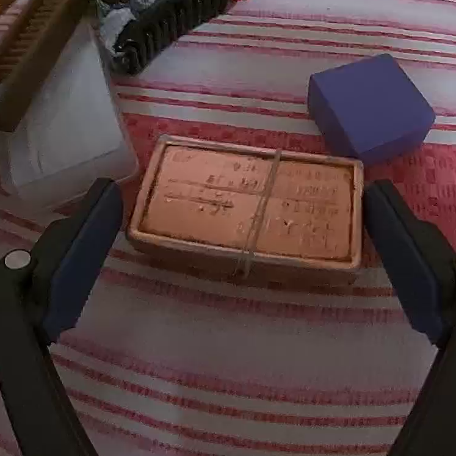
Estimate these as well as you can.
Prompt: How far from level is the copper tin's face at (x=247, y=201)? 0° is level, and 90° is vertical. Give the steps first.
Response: Normal (right, down, forward): x=-0.07, y=-0.42, z=-0.90
Up: x=-0.09, y=-0.33, z=-0.94
Result: 6 degrees.

